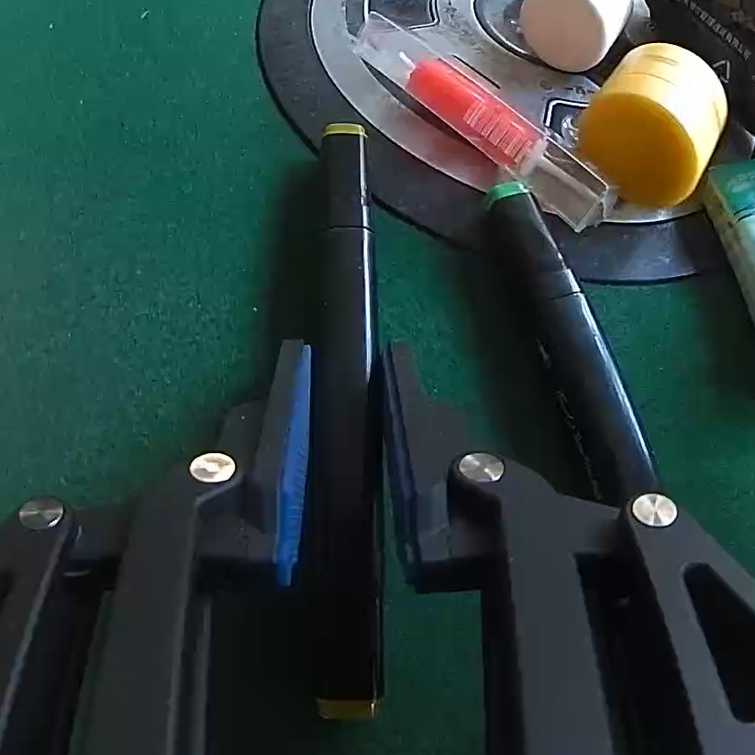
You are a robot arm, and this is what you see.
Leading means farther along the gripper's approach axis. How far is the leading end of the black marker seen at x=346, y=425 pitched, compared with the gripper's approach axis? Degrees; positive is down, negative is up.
-38
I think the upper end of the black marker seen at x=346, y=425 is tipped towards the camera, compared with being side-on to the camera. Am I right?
no
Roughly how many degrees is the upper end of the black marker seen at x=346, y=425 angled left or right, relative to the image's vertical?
0 degrees
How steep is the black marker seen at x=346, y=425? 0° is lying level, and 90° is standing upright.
2 degrees
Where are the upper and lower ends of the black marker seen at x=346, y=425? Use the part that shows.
x=346, y=124 and x=347, y=718
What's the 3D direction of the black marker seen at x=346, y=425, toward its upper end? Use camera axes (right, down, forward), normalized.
x=-0.03, y=-0.94, z=0.34
